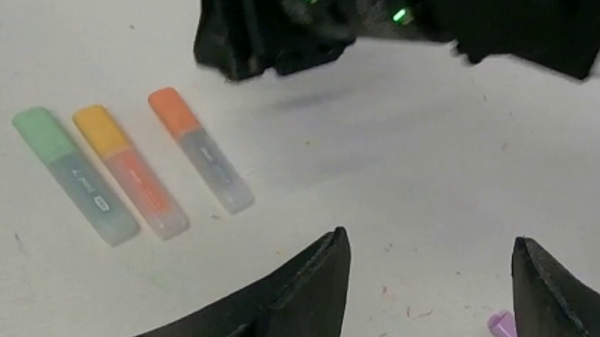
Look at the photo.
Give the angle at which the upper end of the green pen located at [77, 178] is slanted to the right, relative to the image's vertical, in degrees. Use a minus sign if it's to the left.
-39
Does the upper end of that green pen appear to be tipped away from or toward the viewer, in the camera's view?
away from the viewer
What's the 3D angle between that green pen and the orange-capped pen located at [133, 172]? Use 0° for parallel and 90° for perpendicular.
3 deg
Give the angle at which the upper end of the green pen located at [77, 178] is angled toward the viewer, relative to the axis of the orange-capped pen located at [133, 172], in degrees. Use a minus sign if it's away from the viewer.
0
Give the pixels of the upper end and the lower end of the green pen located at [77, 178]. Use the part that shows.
[23, 111] and [127, 239]
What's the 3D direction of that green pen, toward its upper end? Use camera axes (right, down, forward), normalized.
[-0.61, -0.76, 0.21]
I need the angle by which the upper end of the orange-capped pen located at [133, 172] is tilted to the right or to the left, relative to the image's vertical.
35 deg to the left
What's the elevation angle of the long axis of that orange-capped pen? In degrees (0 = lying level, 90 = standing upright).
4 deg
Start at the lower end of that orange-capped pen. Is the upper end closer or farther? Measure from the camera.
farther
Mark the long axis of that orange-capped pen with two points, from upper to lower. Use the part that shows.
[86, 107] and [176, 234]
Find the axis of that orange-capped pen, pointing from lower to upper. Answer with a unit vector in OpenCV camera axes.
[-0.56, -0.80, 0.22]
